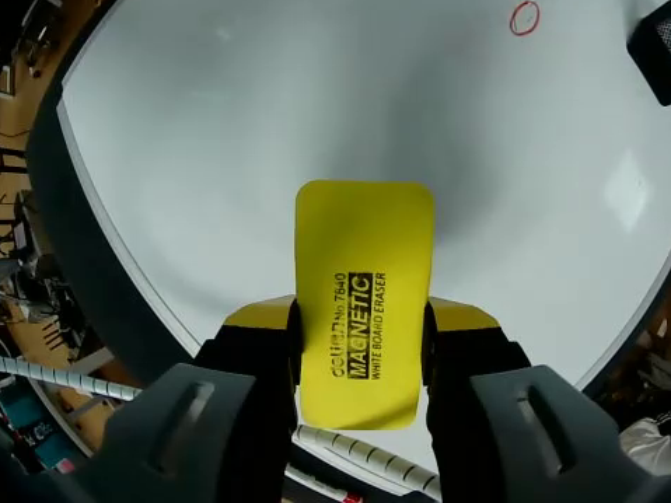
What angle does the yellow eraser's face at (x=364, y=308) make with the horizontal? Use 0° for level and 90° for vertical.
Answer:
6 deg
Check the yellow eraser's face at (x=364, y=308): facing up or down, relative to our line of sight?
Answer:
down
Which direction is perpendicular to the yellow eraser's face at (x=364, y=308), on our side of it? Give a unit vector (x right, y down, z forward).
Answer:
(-0.09, 0.13, -0.99)
